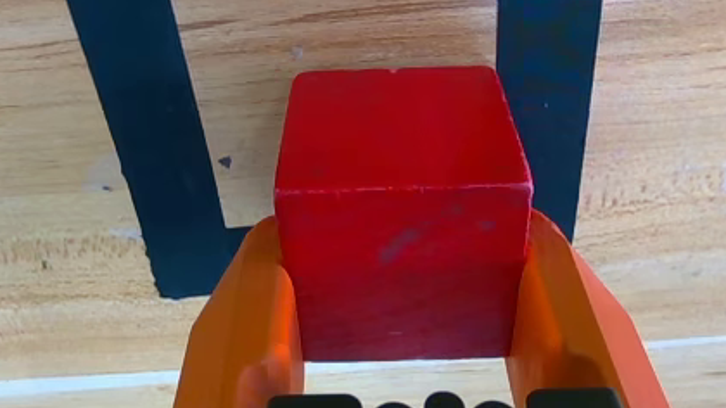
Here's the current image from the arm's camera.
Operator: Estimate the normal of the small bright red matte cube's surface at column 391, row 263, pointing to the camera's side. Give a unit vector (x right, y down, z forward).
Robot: (-0.02, 0.56, -0.83)
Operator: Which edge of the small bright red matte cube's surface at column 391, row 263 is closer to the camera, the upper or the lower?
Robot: Upper.
